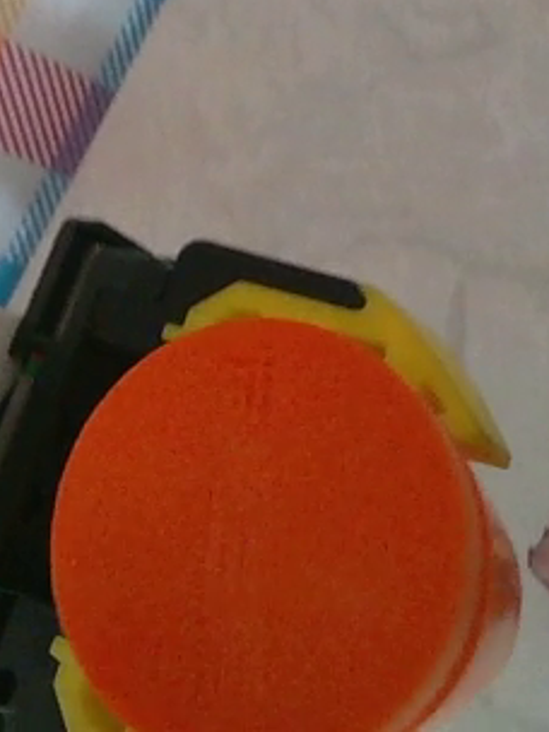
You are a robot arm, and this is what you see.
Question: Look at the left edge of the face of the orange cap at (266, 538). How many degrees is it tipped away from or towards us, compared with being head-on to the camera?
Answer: Away by 10°.

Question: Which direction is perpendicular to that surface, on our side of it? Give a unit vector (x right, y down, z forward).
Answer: x=-0.17, y=-0.26, z=-0.95

